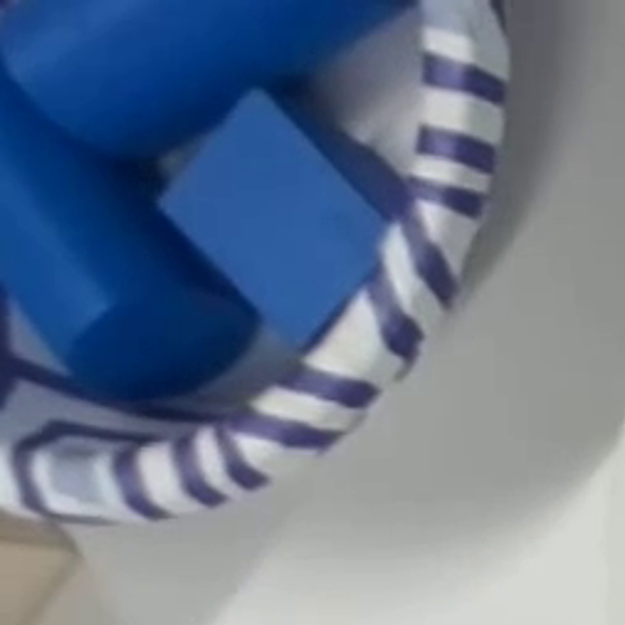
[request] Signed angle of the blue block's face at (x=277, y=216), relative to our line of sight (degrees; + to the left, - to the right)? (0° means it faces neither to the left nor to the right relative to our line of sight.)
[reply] 44
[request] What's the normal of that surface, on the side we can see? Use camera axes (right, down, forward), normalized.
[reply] [-0.68, -0.12, -0.72]
